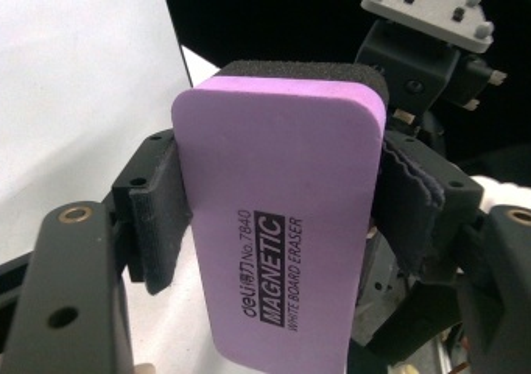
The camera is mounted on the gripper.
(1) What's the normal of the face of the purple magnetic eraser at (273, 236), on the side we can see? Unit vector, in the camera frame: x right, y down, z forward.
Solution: (-0.33, 0.42, -0.85)
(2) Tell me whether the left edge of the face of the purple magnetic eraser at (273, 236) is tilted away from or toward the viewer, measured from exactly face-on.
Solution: Away from the viewer
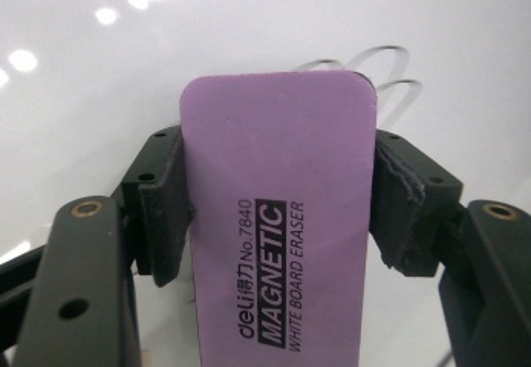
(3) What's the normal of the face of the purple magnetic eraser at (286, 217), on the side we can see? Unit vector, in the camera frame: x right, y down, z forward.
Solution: (-0.15, 0.22, -0.96)
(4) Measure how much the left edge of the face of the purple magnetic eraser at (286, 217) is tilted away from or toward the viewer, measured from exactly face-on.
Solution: 5° away from the viewer
